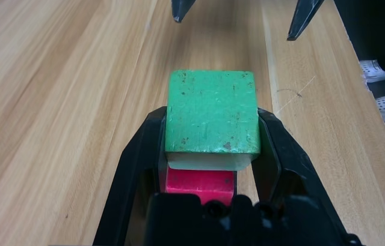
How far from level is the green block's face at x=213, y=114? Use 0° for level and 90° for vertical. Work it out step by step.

Normal (right, down, forward): x=0.01, y=-0.34, z=-0.94
Up: x=-0.04, y=-0.53, z=-0.85
Result: 12 degrees

